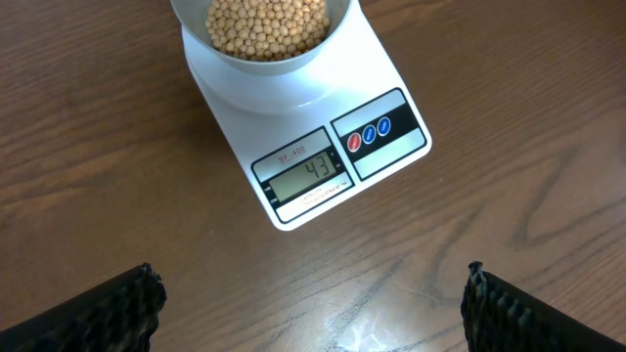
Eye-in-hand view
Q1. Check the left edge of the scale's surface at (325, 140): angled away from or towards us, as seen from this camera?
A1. Towards us.

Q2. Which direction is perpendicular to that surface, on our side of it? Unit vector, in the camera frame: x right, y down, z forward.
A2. x=0.12, y=-0.03, z=-0.99

